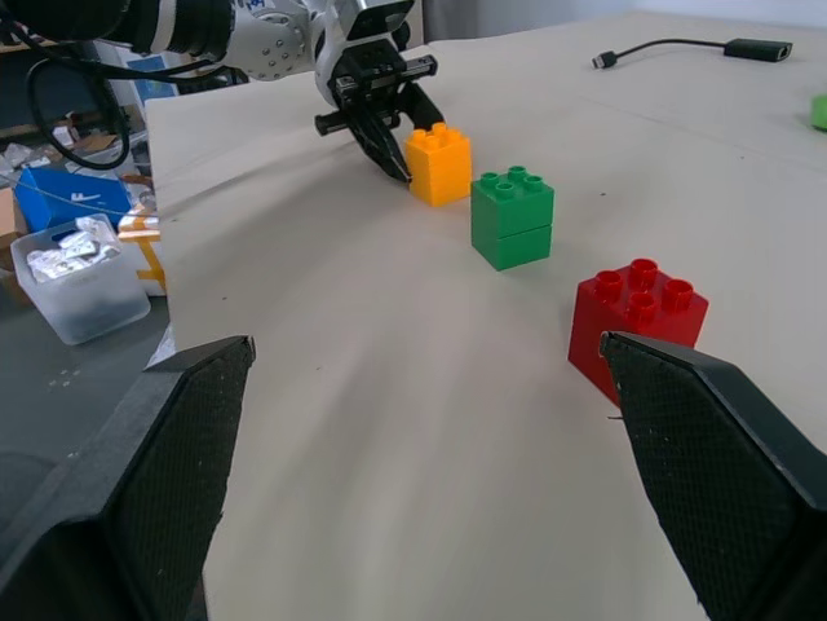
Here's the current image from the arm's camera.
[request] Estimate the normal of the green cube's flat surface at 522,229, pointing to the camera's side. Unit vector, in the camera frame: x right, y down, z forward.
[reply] (0.32, 0.53, -0.79)
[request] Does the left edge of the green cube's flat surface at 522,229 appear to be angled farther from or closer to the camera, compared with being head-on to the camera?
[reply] Closer to the camera.
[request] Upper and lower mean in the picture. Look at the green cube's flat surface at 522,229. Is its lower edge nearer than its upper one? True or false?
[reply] False.
